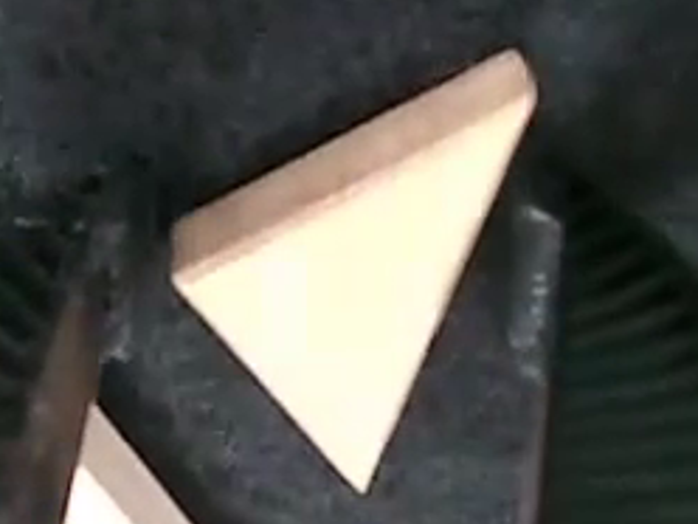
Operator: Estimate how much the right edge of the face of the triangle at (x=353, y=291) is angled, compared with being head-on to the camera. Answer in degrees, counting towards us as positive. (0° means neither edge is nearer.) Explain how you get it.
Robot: Normal (right, down, forward): [0.10, 0.67, -0.74]
Result: -8
